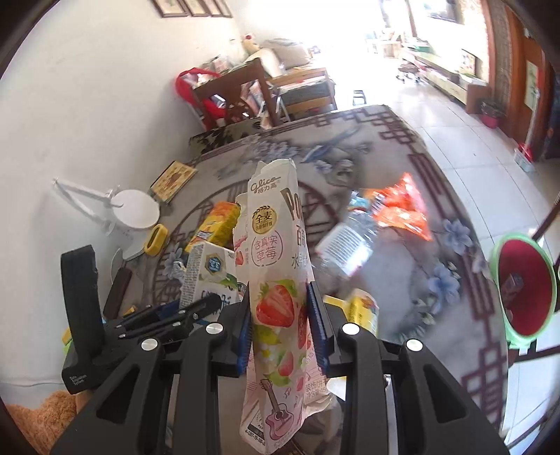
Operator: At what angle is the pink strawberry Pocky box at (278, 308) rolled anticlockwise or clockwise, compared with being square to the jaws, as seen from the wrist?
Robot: anticlockwise by 2 degrees
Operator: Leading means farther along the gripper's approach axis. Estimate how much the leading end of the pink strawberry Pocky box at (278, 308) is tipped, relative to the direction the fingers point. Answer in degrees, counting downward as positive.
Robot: -64
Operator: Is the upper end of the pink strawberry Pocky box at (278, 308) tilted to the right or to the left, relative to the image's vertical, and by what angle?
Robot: left by 2 degrees
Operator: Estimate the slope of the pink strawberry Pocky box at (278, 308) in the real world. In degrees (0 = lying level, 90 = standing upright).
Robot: 22 degrees
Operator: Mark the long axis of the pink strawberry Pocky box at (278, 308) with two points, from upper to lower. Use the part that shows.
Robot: (273, 159) and (284, 453)
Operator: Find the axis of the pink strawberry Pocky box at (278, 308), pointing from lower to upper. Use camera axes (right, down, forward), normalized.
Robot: [-0.03, -0.97, 0.24]
